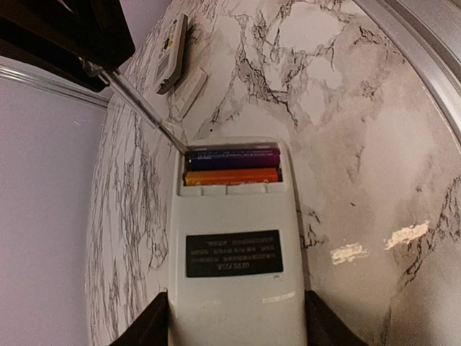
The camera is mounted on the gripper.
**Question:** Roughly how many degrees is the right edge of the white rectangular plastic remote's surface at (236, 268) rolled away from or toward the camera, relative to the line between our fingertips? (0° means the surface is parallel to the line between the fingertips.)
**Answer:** 0 degrees.

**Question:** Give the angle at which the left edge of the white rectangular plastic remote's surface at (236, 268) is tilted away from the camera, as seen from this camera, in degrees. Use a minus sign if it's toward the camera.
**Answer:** 1

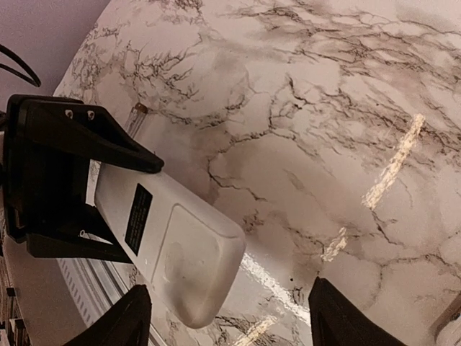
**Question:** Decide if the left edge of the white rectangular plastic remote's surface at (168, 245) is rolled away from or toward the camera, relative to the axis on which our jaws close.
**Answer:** Away.

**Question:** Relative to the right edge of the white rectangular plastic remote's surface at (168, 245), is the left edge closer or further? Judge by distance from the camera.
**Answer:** Further.

